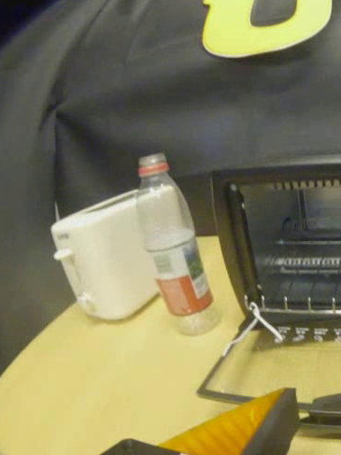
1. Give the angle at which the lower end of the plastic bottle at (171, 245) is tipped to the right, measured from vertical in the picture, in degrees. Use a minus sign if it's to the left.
16
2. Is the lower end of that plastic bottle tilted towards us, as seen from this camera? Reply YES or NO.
NO
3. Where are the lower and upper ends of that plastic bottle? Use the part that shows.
(204, 332) and (152, 154)
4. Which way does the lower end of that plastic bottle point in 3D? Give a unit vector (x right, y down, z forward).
[0.25, 0.95, 0.18]
